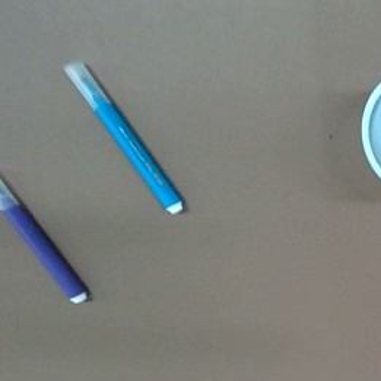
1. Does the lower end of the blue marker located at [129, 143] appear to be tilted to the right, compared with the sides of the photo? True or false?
true
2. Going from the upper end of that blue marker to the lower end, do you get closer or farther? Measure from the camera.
closer
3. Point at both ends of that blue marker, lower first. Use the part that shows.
[178, 212] and [70, 62]
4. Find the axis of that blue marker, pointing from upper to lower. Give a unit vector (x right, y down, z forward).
x=0.53, y=0.85, z=-0.08
